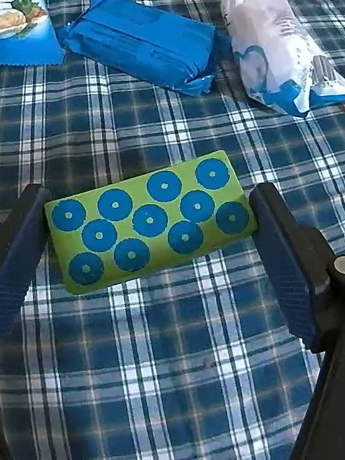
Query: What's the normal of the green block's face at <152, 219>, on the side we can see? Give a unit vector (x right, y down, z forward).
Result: [0.12, -0.15, -0.98]
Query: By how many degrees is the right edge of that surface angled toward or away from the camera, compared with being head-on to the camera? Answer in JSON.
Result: {"direction": "away", "degrees": 4}
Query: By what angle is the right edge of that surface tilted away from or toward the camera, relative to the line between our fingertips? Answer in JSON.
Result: {"direction": "away", "degrees": 3}
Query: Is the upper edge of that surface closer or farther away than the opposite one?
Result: Farther away
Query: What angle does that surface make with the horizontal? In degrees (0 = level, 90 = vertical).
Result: 12 deg
